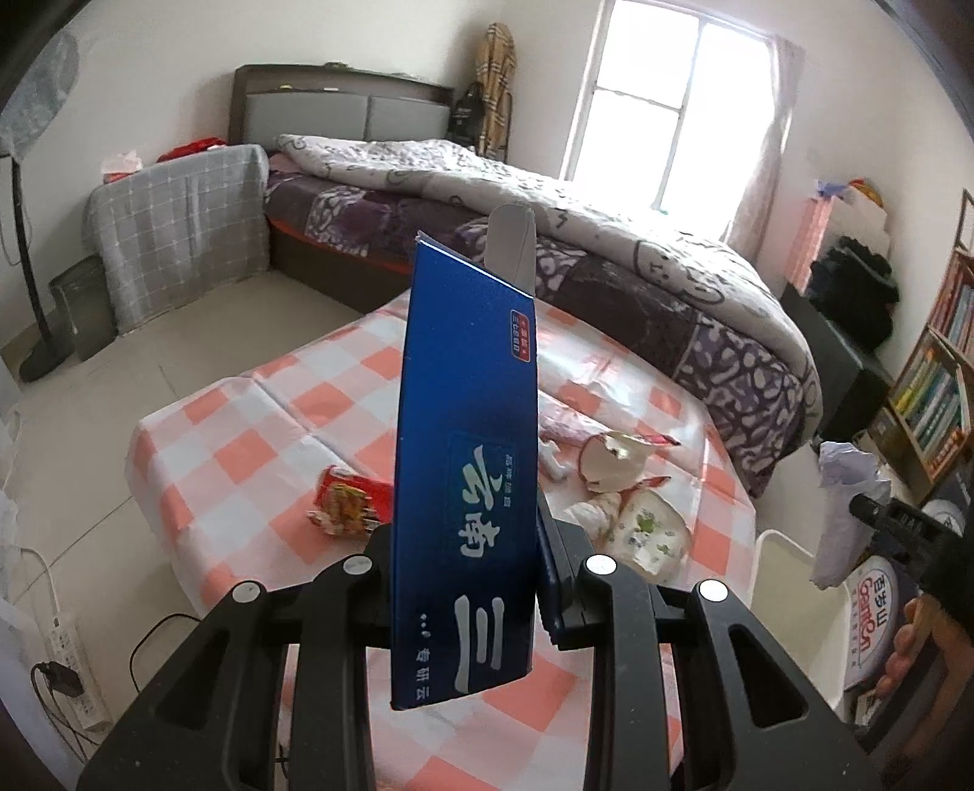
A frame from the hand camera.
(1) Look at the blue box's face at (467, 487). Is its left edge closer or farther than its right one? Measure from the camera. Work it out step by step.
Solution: Normal (right, down, forward): (0.65, -0.21, -0.73)
Result: closer
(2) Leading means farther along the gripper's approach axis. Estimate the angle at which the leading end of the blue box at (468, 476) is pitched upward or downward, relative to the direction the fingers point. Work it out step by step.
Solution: Ends: upper (470, 234); lower (469, 713)
Axis, lower to upper (right, down, forward): (-0.01, -0.96, 0.28)
Fingers: (-0.03, -0.24, 0.97)
Result: up by 60 deg
